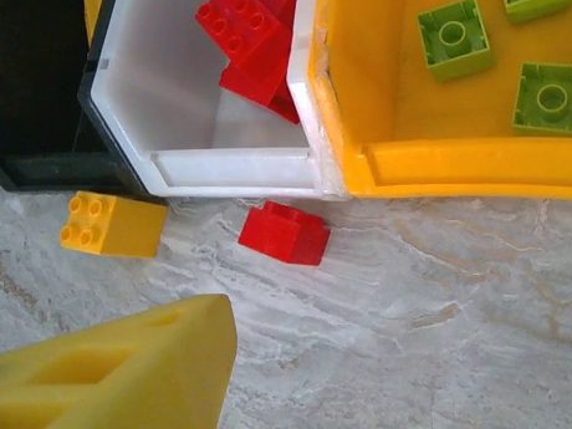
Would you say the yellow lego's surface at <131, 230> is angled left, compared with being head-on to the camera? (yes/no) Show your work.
Normal (right, down, forward): x=0.84, y=-0.02, z=-0.54
Result: no
